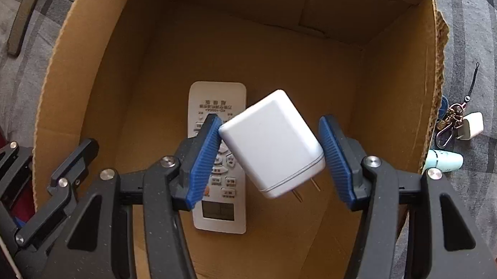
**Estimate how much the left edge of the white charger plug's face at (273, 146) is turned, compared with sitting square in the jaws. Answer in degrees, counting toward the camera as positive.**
-1

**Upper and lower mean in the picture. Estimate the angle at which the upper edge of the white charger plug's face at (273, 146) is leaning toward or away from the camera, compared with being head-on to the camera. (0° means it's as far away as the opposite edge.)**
9° toward.

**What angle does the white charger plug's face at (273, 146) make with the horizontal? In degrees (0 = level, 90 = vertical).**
4°.

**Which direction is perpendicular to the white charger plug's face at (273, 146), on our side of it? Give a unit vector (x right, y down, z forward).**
[-0.13, 0.12, -0.99]

